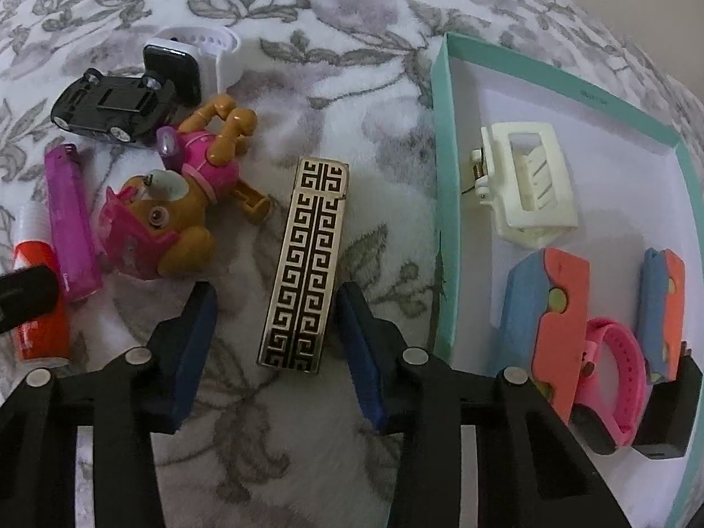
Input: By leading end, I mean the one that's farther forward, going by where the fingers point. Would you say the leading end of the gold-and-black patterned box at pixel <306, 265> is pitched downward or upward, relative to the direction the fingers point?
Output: Up.
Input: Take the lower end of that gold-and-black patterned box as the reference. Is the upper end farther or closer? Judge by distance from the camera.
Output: Farther.
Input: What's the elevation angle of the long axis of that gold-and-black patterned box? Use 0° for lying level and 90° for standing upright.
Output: 0 deg.
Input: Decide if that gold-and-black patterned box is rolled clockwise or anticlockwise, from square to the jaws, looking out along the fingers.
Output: Clockwise.
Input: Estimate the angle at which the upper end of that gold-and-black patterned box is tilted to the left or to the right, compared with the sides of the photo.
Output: Right by 10 deg.
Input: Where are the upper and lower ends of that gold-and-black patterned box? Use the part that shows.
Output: <323, 158> and <287, 371>
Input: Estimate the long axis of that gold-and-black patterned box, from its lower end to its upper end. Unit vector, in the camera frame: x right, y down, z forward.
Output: (0.11, -0.95, 0.29)
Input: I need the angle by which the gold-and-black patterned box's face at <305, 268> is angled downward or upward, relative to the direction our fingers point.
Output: Up by 41 deg.
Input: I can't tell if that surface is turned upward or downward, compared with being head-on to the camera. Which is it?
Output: Up.
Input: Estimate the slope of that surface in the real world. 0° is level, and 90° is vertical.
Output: 0 deg.
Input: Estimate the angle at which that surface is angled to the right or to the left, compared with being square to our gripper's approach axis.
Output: Left by 5 deg.
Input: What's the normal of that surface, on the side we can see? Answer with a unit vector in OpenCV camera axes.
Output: (0.15, -0.27, -0.95)
